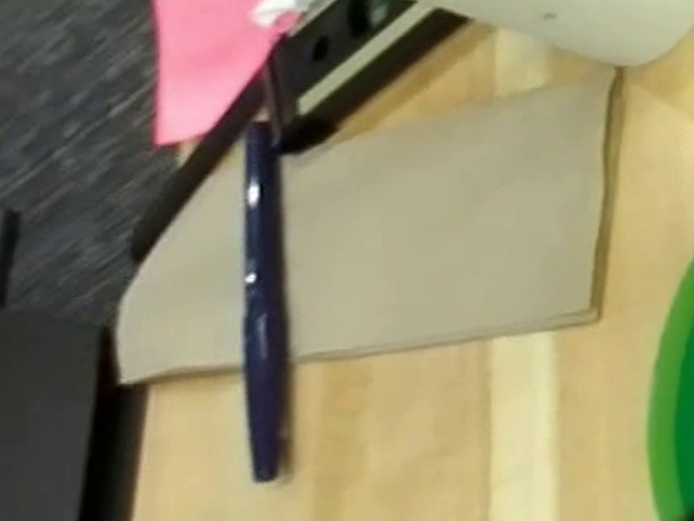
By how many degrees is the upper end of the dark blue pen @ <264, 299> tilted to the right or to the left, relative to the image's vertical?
Left by 1°
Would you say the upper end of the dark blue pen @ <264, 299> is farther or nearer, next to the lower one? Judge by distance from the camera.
Farther
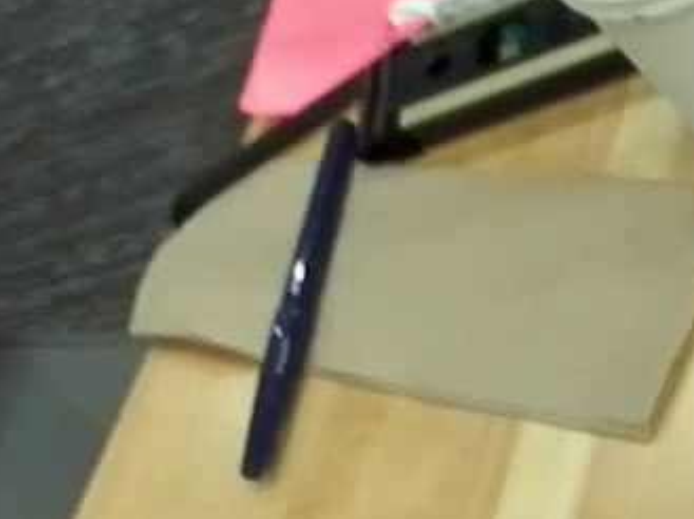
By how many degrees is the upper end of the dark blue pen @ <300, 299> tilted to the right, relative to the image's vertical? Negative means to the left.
15
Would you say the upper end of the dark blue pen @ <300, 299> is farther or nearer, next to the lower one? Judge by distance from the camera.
Farther
